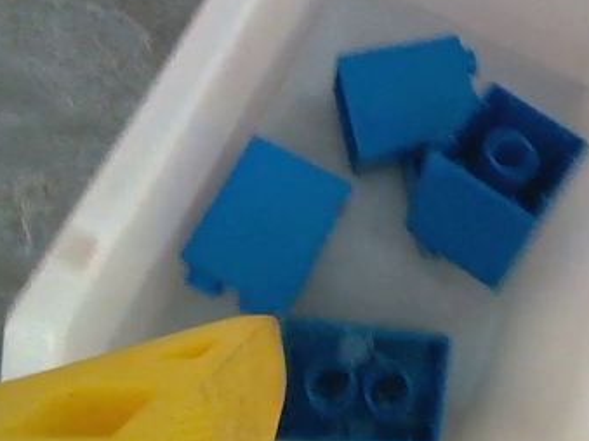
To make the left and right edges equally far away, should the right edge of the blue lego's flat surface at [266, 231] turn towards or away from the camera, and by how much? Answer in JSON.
{"turn": "away", "degrees": 6}
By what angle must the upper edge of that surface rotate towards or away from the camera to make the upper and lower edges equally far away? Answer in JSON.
{"turn": "towards", "degrees": 2}
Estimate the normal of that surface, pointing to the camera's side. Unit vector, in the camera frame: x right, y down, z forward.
[-0.06, -0.06, -1.00]
